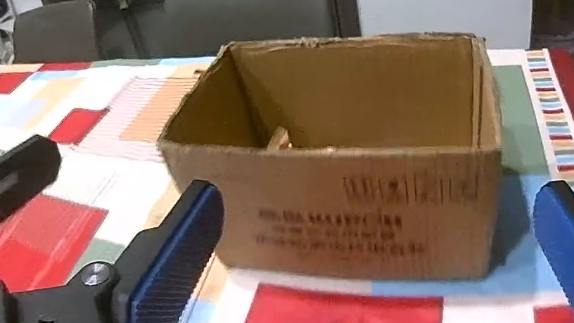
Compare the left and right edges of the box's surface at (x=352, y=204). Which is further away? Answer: Left.
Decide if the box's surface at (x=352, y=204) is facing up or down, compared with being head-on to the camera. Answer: Down.
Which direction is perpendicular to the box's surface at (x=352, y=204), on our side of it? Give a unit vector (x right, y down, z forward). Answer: [-0.27, 0.70, -0.66]
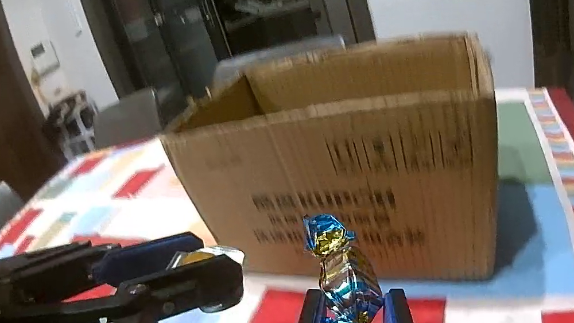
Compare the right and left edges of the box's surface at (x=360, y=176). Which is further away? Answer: Left.
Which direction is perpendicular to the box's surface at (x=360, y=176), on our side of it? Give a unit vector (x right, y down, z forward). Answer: [-0.37, 0.56, -0.74]
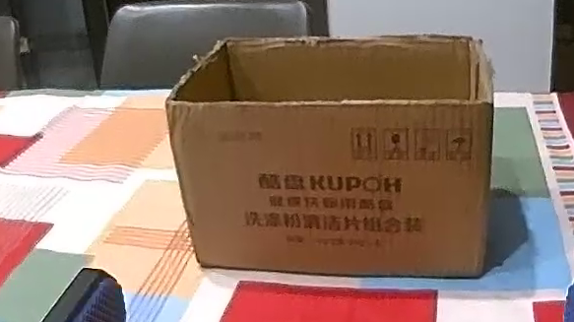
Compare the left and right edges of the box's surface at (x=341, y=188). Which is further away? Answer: Left.
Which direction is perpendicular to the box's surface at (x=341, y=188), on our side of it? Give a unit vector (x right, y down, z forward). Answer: [-0.22, 0.49, -0.84]
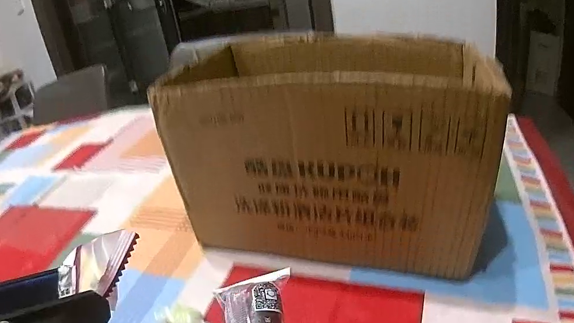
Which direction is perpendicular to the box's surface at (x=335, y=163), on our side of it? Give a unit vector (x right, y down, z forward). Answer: [-0.29, 0.52, -0.80]
